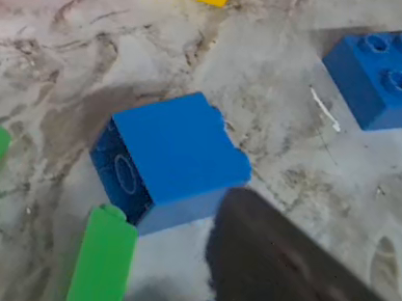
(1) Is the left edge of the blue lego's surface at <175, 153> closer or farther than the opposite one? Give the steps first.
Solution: Normal (right, down, forward): x=0.36, y=-0.43, z=-0.83
Result: Closer
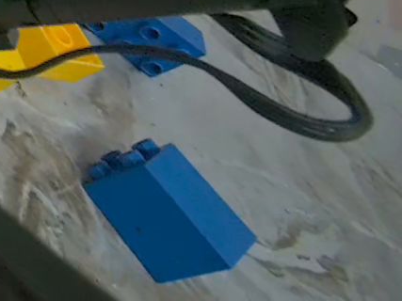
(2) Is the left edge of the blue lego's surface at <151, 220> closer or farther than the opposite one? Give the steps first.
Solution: Normal (right, down, forward): x=-0.32, y=0.33, z=-0.89
Result: Farther
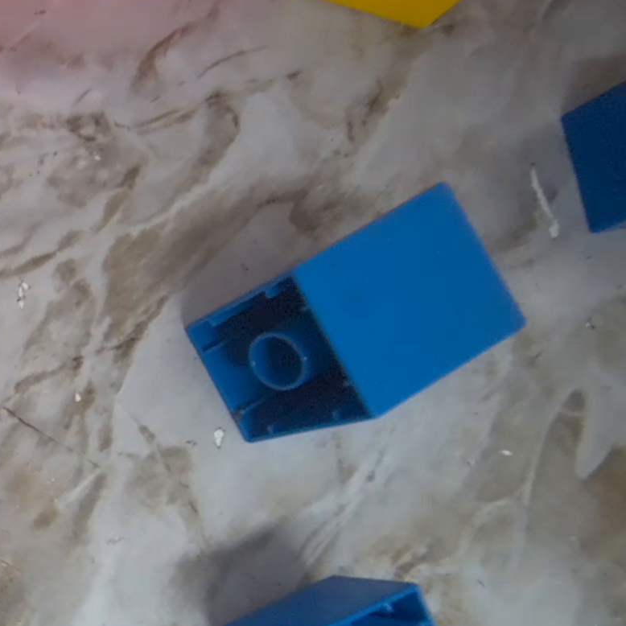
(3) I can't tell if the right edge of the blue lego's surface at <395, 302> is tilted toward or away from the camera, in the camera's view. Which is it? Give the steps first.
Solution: Normal (right, down, forward): x=0.66, y=-0.28, z=-0.69
Result: Away
